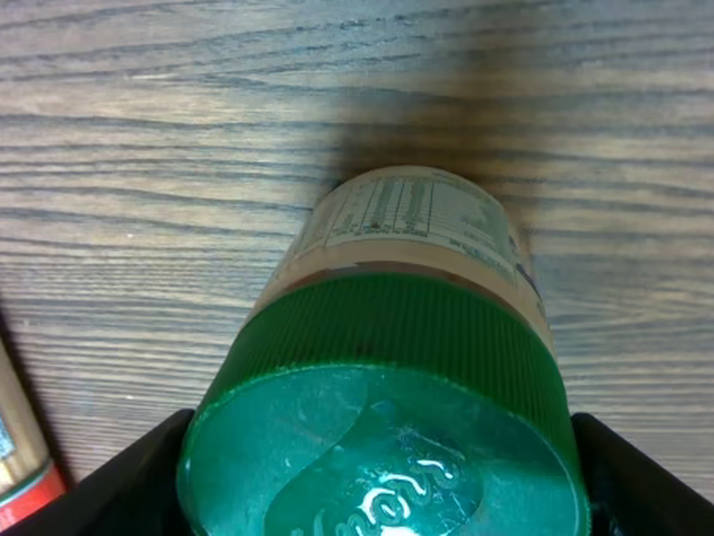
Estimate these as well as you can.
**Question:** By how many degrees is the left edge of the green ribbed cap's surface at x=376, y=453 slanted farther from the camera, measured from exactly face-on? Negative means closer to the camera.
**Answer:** 8

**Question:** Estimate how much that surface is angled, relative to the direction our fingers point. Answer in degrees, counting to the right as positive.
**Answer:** -4

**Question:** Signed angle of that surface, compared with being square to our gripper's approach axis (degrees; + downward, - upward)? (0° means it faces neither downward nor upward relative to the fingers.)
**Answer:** -2

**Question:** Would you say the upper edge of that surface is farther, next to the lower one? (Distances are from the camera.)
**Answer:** No.

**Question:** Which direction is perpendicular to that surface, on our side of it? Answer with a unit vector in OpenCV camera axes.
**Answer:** x=-0.14, y=0.40, z=-0.90

